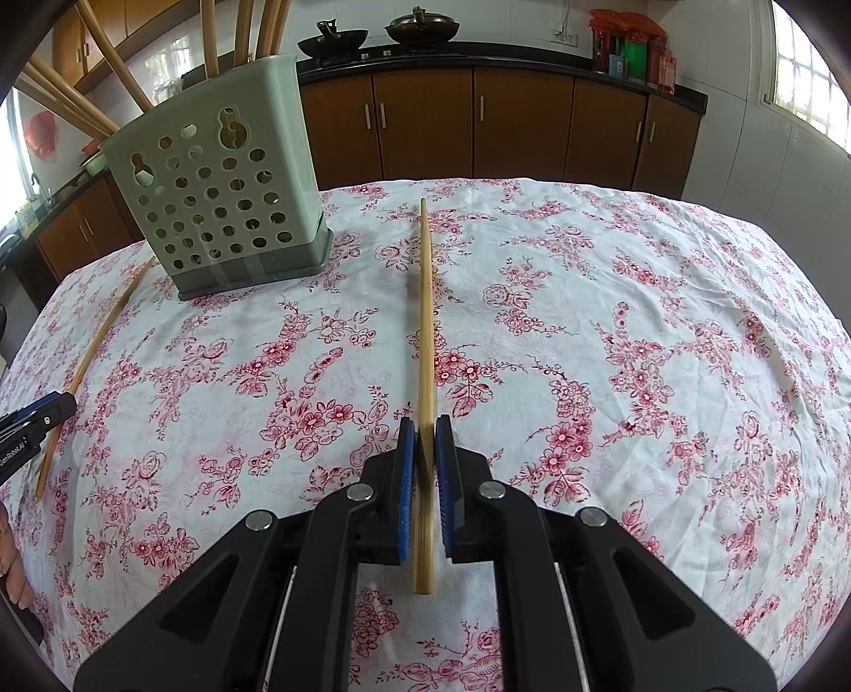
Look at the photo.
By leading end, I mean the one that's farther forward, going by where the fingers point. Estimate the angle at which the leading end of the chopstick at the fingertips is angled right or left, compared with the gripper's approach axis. 0°.
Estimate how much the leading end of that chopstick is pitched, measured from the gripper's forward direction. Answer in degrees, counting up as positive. 36
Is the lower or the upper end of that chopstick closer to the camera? Lower.
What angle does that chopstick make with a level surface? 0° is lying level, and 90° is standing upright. 1°.
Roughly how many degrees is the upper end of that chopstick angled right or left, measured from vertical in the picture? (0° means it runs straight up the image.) 0°.
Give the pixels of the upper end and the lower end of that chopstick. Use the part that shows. x=426, y=198 and x=424, y=594
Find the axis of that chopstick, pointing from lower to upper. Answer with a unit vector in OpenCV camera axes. [0.00, -0.78, 0.63]
